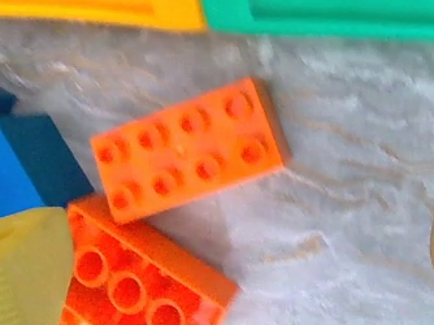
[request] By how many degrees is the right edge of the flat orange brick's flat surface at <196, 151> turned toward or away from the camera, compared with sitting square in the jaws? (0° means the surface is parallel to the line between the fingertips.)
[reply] toward by 13°
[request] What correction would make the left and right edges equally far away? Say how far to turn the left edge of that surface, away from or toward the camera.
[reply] turn it toward the camera by 19°
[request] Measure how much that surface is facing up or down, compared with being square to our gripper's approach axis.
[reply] up by 34°
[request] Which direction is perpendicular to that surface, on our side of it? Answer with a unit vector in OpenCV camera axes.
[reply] x=-0.29, y=0.09, z=-0.95
